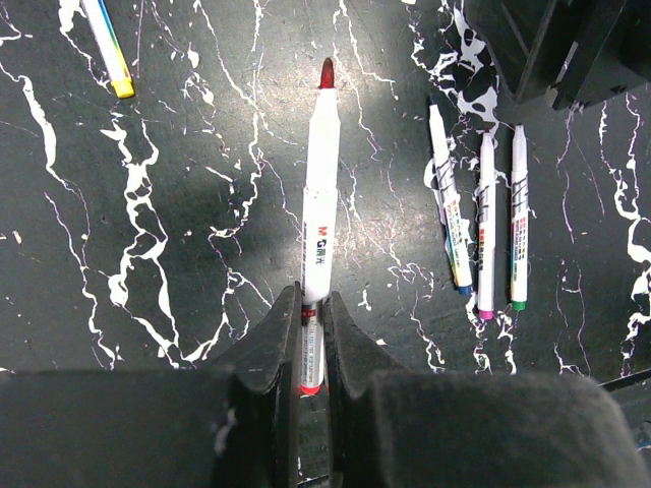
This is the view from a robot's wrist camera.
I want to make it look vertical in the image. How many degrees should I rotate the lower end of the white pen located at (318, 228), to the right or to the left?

turn it 4 degrees to the right

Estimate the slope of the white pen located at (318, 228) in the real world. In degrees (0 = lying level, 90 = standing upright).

16 degrees

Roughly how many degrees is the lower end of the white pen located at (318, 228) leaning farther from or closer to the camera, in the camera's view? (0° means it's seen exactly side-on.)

32 degrees farther from the camera

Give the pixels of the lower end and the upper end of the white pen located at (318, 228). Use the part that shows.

(306, 393) and (331, 58)

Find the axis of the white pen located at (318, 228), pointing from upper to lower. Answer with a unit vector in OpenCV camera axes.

x=-0.07, y=0.87, z=0.48

